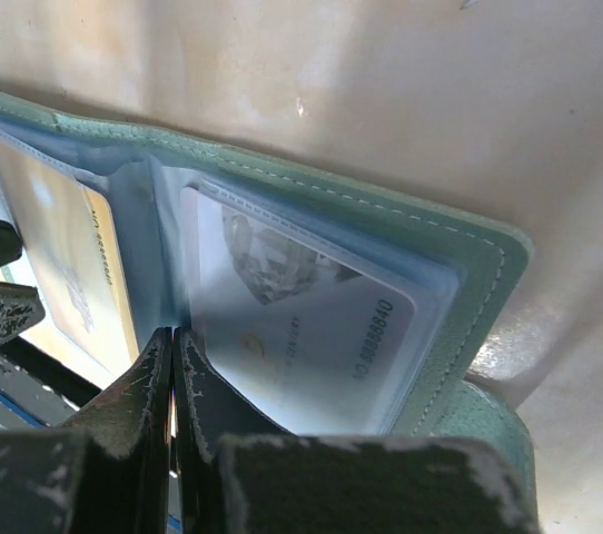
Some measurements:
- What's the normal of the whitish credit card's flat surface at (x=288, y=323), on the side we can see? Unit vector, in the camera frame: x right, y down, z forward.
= [-0.44, 0.55, -0.71]
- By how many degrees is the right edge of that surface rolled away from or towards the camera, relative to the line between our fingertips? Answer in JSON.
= {"direction": "towards", "degrees": 36}
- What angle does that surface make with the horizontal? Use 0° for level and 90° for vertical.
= 3°.
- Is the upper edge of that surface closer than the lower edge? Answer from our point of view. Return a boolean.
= True
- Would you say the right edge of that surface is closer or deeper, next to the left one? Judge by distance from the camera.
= Closer.
